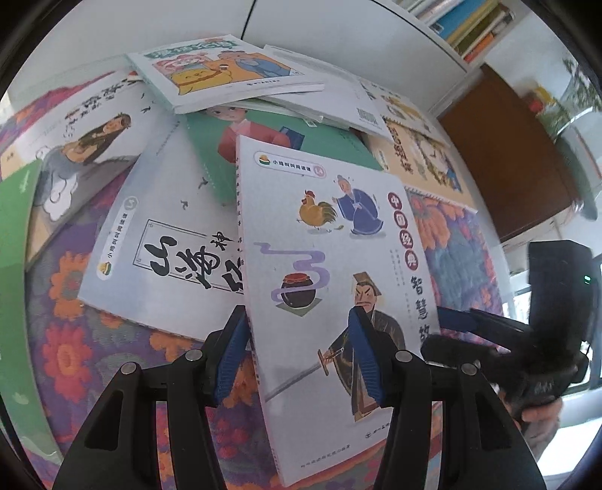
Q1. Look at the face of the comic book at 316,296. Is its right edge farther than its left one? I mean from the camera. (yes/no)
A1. Yes

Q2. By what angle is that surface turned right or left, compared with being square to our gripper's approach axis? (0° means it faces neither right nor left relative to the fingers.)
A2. 27 degrees right

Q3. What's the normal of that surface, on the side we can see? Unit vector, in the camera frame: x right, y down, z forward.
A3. [0.42, -0.29, -0.86]

